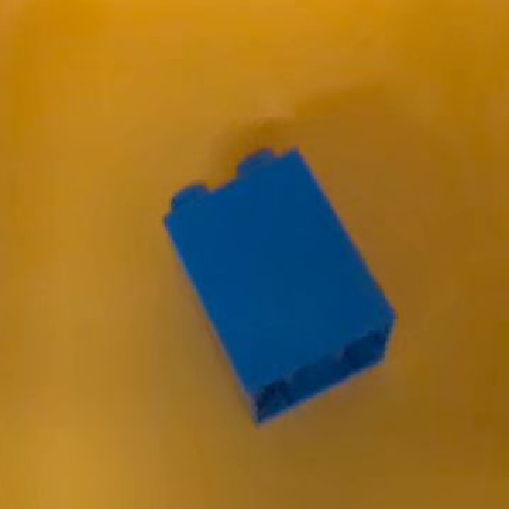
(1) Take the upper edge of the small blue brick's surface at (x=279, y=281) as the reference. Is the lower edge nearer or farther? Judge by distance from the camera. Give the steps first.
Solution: Normal (right, down, forward): x=-0.04, y=-0.30, z=-0.95
Result: nearer
